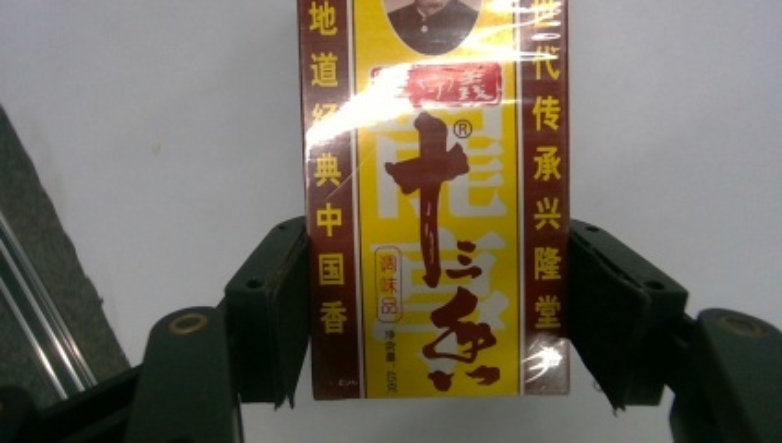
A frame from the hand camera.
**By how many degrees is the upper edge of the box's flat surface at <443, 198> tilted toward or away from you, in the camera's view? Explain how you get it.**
Normal (right, down, forward): [-0.02, 0.08, -1.00]
Result: 1 degree toward

